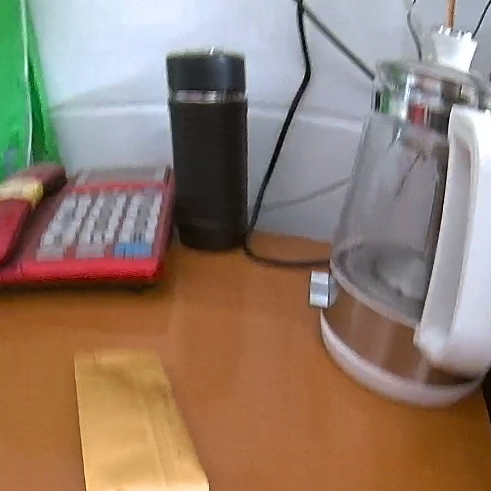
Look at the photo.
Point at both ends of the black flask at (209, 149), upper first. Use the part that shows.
(201, 49) and (214, 251)
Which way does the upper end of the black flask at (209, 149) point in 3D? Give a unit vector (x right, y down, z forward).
[0.03, -0.91, -0.41]
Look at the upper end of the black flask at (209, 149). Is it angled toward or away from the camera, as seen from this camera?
Toward.
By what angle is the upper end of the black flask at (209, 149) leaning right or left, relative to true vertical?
1 degree left.
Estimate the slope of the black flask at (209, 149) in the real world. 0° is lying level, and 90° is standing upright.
89 degrees.
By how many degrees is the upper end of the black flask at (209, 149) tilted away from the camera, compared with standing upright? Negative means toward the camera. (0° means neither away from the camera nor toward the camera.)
0
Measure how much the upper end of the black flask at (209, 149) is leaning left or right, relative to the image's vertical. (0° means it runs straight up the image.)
4 degrees left.
